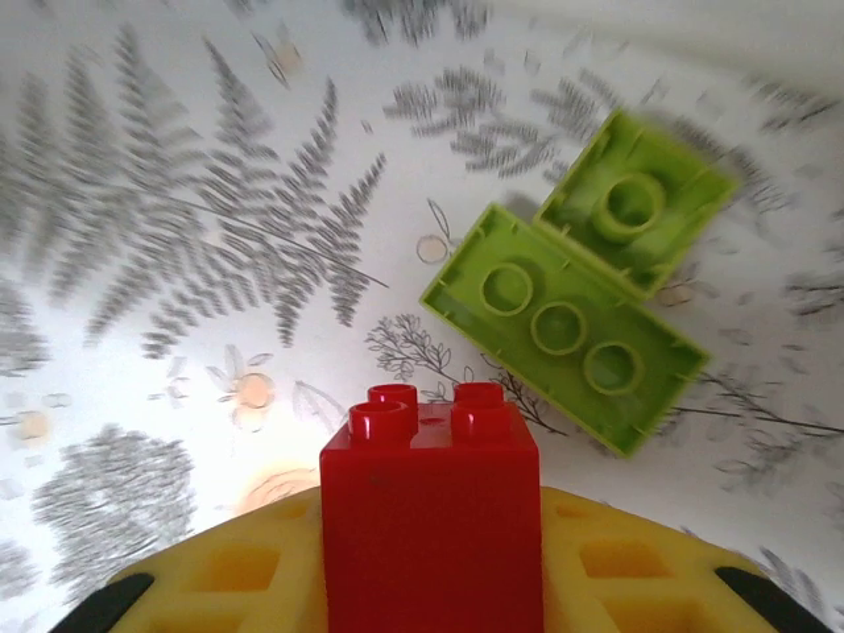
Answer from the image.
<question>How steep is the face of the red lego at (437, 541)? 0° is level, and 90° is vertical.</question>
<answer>8 deg.</answer>
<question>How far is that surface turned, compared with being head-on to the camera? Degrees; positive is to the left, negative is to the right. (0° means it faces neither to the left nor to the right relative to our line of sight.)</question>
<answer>2</answer>
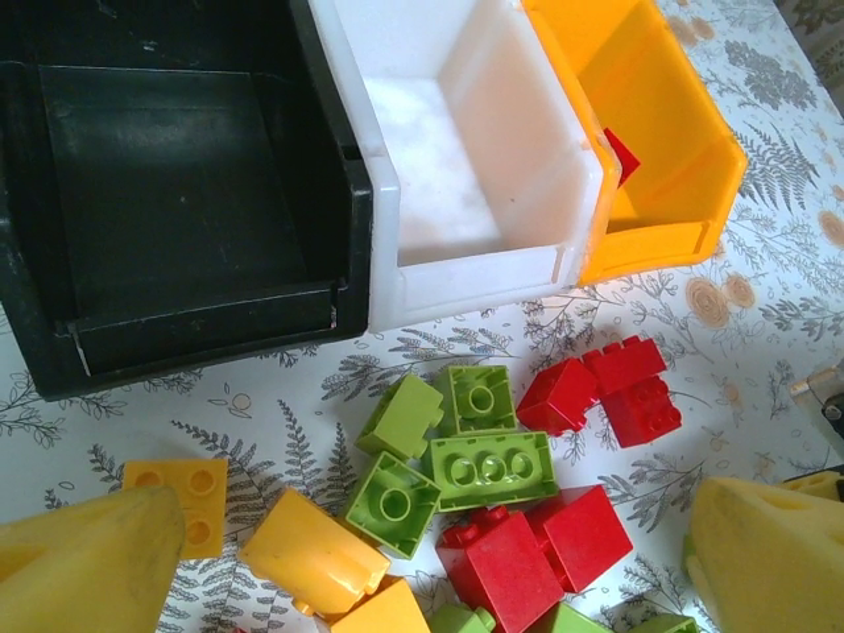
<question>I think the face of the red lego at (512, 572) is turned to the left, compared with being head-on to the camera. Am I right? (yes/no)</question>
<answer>No.</answer>
